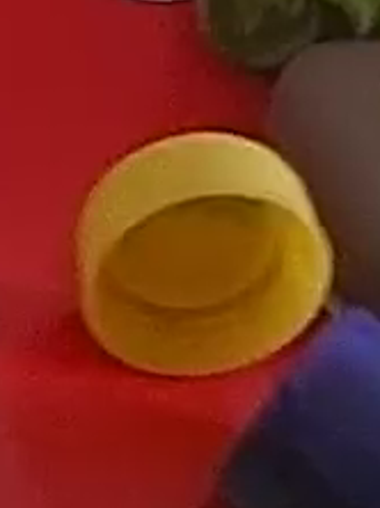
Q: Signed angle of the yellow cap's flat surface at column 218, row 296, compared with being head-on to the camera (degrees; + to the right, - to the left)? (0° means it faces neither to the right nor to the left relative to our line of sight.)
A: 4
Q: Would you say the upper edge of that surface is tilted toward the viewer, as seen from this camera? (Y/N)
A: Y
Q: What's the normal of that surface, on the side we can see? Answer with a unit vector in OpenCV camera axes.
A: x=0.04, y=0.58, z=-0.82
